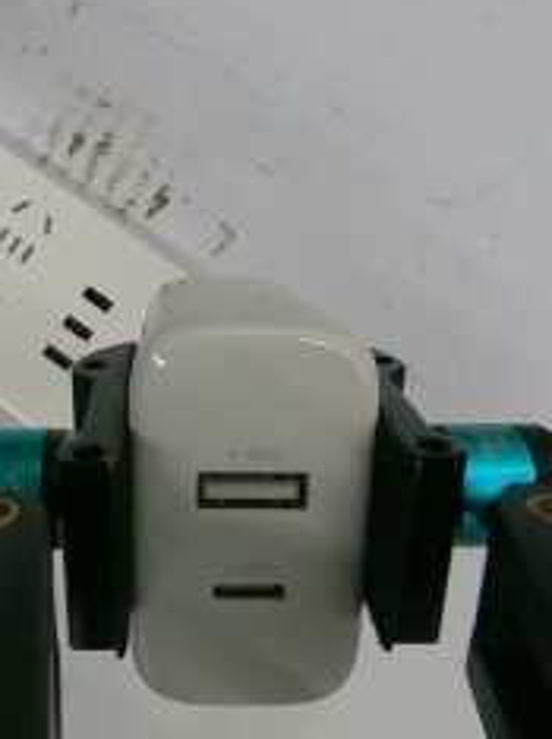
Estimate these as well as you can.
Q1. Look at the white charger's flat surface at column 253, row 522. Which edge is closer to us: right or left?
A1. Left.

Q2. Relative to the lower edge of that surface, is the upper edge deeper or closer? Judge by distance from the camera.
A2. Closer.

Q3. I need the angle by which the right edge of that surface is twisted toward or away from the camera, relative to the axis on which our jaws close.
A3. 0 degrees.

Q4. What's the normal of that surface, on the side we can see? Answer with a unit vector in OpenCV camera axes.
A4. x=0.16, y=0.25, z=-0.95

